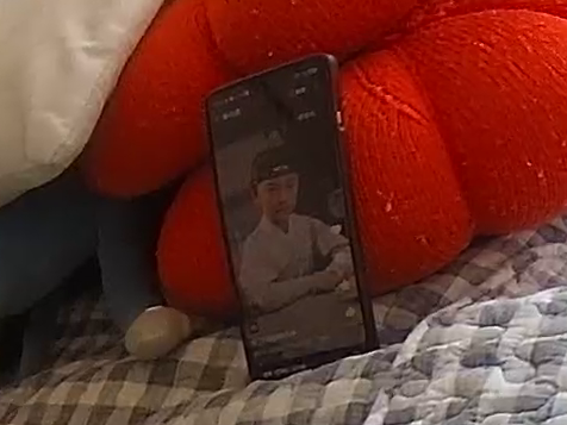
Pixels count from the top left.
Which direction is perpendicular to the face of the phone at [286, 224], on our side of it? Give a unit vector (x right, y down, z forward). x=-0.48, y=0.08, z=-0.87
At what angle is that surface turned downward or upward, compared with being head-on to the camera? 6° down
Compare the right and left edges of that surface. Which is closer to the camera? Right
